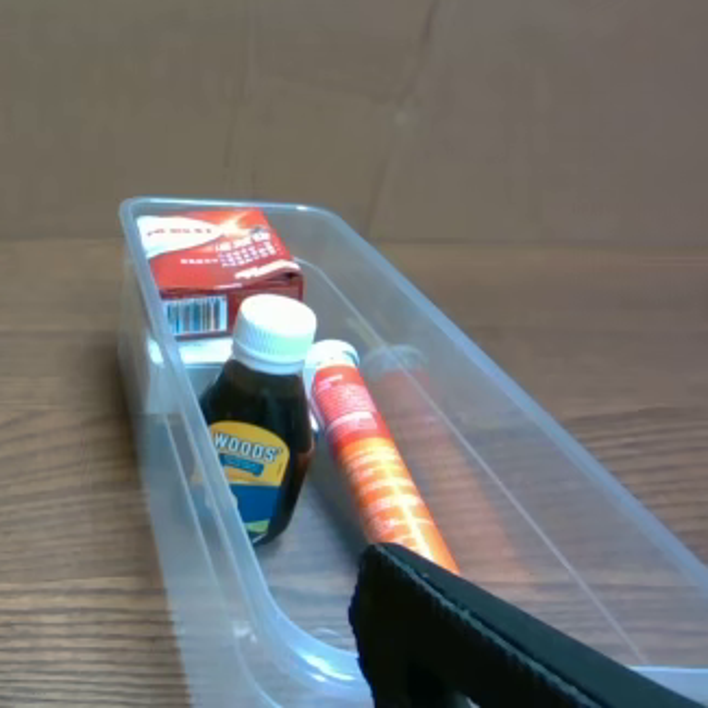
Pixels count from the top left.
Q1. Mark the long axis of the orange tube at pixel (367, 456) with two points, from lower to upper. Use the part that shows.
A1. (429, 579) and (312, 345)

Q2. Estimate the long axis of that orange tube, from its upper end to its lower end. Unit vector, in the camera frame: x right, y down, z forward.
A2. (0.35, 0.69, -0.63)

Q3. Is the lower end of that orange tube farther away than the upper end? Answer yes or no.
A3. No.

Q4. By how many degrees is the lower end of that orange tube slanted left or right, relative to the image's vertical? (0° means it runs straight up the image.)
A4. Right by 26°.

